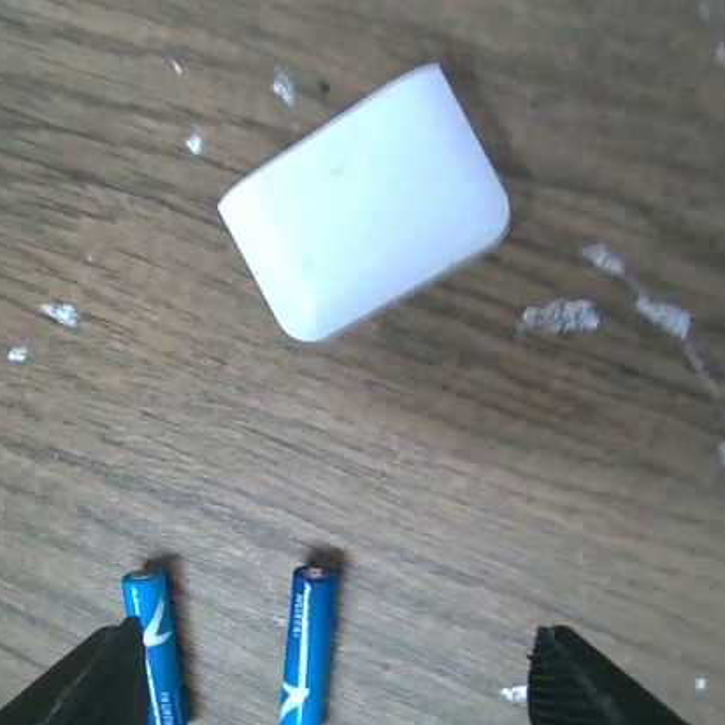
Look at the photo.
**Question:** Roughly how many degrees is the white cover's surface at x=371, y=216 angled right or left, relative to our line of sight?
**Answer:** Left by 8 degrees.

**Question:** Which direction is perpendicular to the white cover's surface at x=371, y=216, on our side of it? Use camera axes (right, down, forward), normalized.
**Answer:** (-0.16, 0.13, -0.98)

